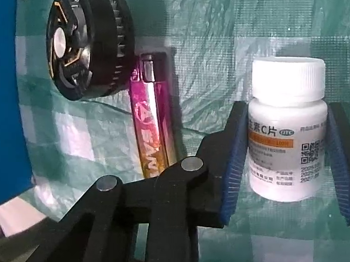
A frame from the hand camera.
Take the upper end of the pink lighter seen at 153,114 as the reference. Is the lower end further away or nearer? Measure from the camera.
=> further away
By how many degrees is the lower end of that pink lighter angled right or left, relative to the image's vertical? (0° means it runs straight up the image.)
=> 4° right
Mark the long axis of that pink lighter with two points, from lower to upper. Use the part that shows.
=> 159,177 and 150,51
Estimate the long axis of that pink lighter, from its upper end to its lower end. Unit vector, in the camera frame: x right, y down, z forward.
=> [0.05, 0.95, 0.29]
